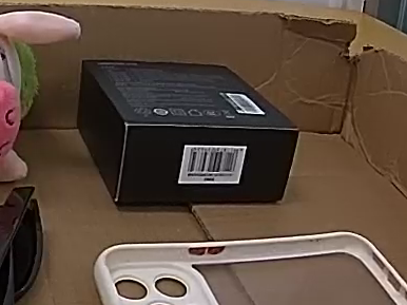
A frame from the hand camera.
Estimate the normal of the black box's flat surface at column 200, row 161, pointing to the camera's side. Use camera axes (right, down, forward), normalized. [0.39, 0.43, -0.82]
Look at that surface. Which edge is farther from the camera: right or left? right
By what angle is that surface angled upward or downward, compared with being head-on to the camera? 28 degrees down
